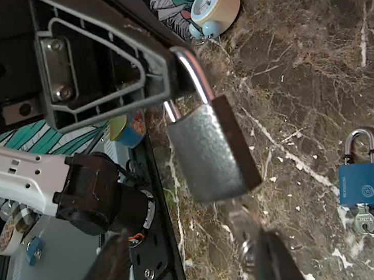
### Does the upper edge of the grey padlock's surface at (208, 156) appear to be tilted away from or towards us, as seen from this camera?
Towards us.

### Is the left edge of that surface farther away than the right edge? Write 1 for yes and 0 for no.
1

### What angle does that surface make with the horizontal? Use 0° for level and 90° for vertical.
40°.

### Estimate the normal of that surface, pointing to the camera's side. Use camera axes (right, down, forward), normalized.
[-0.64, 0.30, -0.71]

